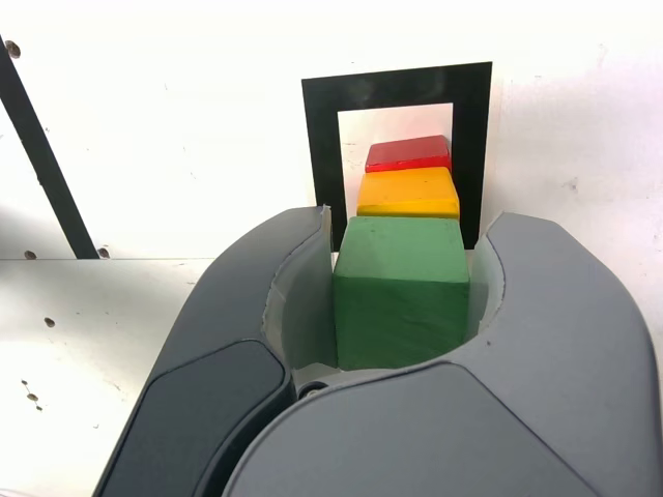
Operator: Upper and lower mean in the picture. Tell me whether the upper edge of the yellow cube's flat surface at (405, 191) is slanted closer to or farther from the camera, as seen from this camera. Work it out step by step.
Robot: Normal (right, down, forward): x=-0.13, y=-0.84, z=-0.52
Result: farther
